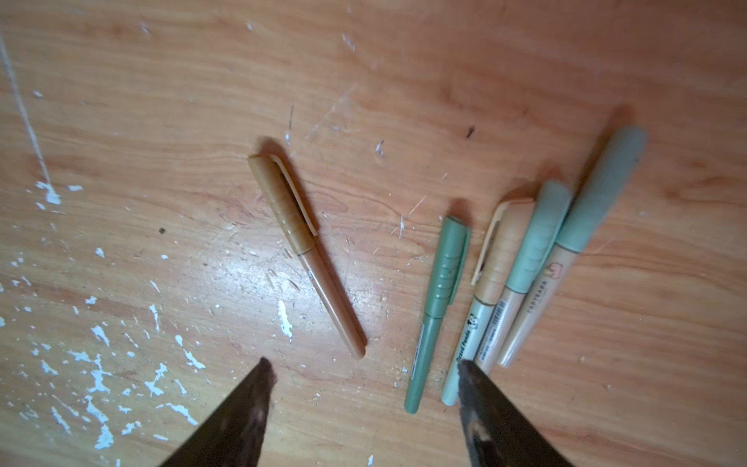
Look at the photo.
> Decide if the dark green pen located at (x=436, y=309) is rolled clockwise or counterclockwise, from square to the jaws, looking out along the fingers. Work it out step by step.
Ends: upper (x=460, y=218); lower (x=407, y=412)
Axis, lower to upper (right, down, forward): (0.16, -0.92, -0.37)
Fingers: (-0.04, -0.47, 0.88)
Result: Clockwise.
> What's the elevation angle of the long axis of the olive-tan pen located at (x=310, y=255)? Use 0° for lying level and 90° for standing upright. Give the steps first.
Ends: upper (x=257, y=153); lower (x=362, y=357)
Axis, lower to upper (right, down, forward): (-0.40, -0.86, -0.31)
Up: (-0.09, 0.35, -0.93)
Result: 1°.
